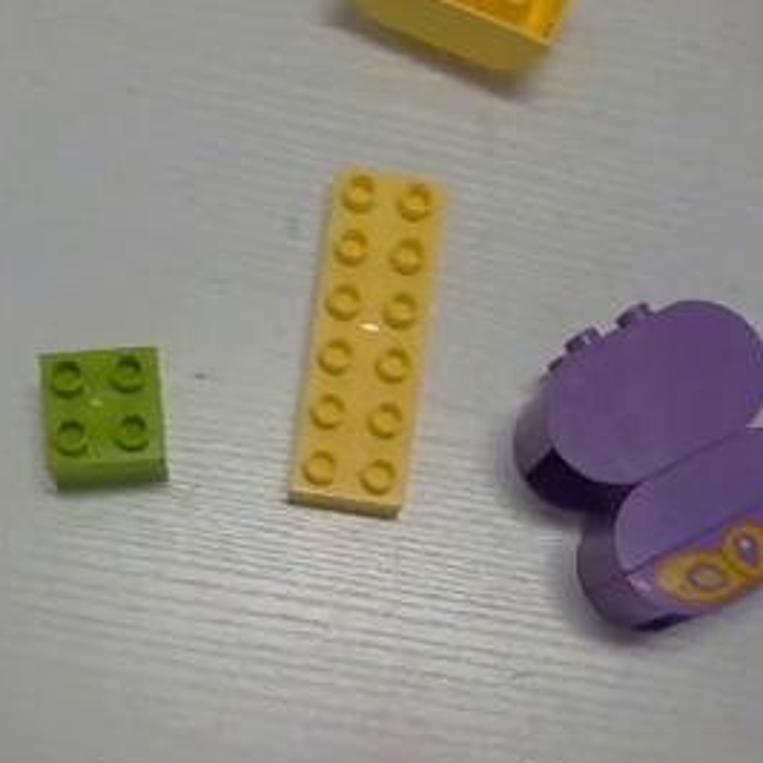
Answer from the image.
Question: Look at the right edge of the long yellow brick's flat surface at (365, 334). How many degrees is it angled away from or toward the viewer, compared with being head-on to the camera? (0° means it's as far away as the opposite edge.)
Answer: 8° away.

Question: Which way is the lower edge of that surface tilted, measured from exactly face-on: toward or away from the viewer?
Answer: Toward.

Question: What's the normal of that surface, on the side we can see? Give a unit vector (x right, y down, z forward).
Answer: [0.13, -0.35, -0.93]

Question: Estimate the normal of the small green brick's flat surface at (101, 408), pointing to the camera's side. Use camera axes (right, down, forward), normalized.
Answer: [0.15, -0.32, -0.93]

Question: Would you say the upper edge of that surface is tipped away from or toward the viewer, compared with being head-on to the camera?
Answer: Away.

